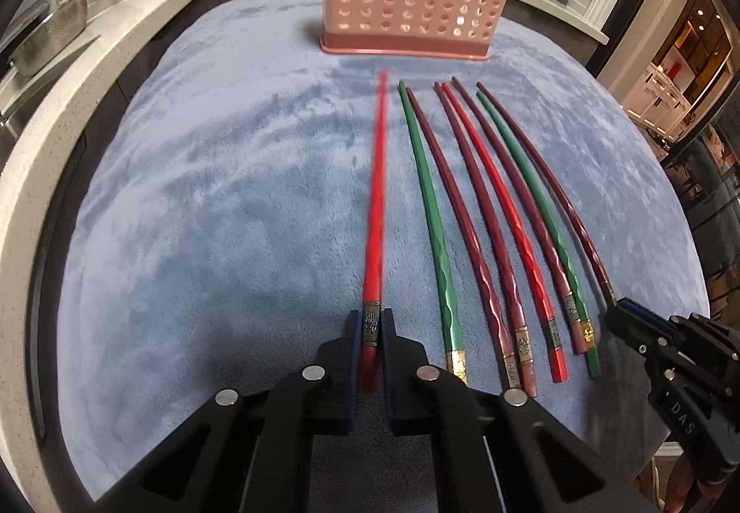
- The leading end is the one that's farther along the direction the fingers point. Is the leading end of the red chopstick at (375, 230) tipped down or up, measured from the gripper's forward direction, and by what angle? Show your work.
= Ends: upper (383, 69); lower (367, 392)
Axis, lower to upper (right, down, forward): (0.05, -0.92, 0.40)
Fingers: (-0.01, -0.31, 0.95)
Result: 49 deg up
